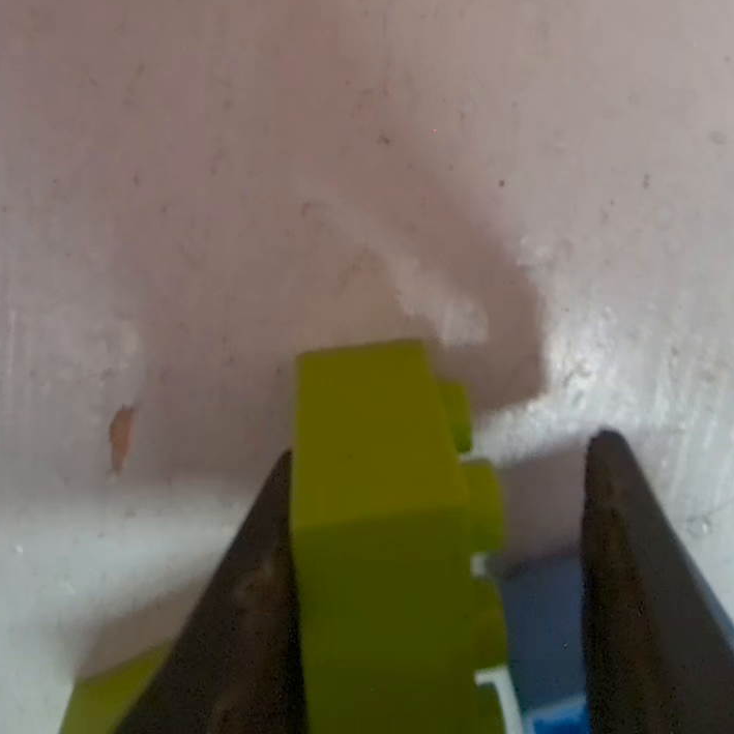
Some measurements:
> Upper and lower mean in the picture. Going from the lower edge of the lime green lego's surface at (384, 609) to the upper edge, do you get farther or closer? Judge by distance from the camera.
closer
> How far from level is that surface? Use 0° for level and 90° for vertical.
7 degrees
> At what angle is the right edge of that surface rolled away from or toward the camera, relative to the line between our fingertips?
away from the camera by 4 degrees
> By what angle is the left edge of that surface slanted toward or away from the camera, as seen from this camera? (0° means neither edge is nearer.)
toward the camera by 4 degrees
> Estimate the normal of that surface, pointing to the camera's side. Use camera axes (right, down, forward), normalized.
(0.03, 0.42, -0.91)
